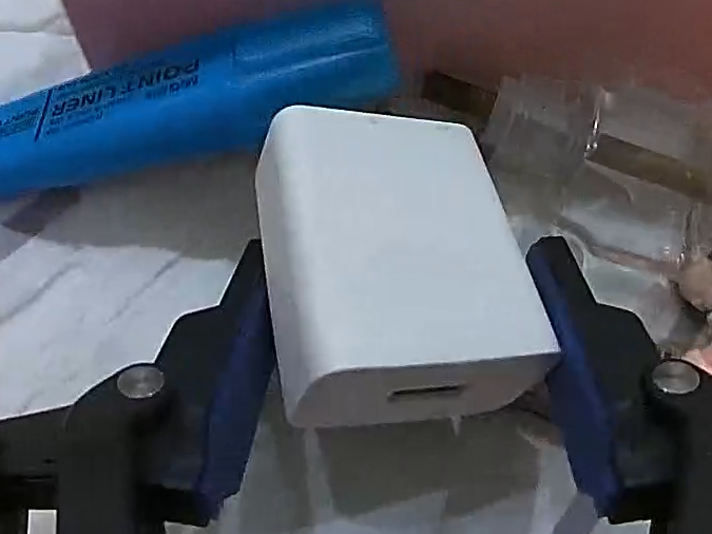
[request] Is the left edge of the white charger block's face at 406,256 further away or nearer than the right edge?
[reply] nearer
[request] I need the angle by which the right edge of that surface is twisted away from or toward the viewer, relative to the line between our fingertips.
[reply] away from the viewer by 15°
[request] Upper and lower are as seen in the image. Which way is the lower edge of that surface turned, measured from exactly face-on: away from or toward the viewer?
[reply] toward the viewer
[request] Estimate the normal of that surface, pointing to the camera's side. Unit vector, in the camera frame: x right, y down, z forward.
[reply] (0.23, -0.49, -0.84)
